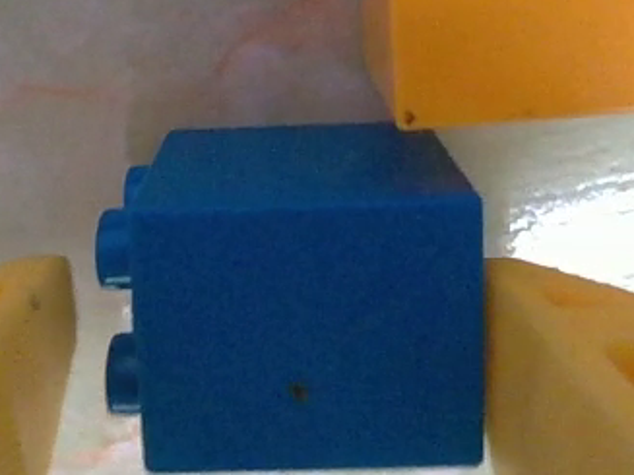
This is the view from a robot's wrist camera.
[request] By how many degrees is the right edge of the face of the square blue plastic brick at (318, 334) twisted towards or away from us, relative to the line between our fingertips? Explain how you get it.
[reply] Normal (right, down, forward): (0.08, 0.35, -0.93)
Line between the fingertips: (1.00, 0.00, 0.06)
Result: away from us by 2 degrees
